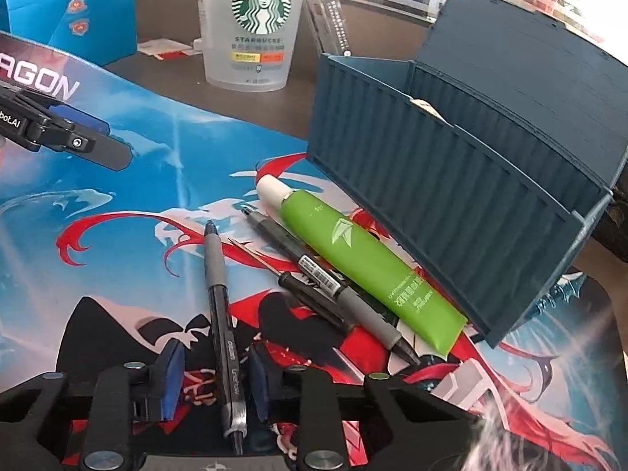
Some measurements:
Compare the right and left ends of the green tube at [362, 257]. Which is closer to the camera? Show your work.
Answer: Ends: left [259, 180]; right [458, 340]
Axis, right to left (right, down, forward): x=-0.75, y=-0.57, z=0.34
Result: The right end.
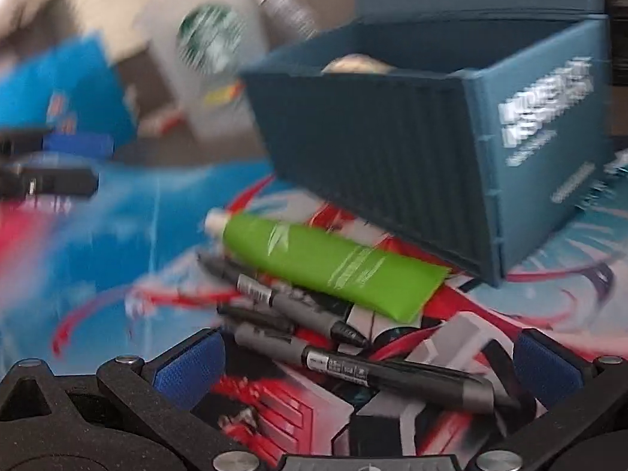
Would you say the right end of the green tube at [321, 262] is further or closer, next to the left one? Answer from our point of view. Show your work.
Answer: Ends: right [438, 302]; left [205, 220]
Axis, left to right (right, down, forward): x=0.74, y=0.23, z=-0.63
Result: Closer.
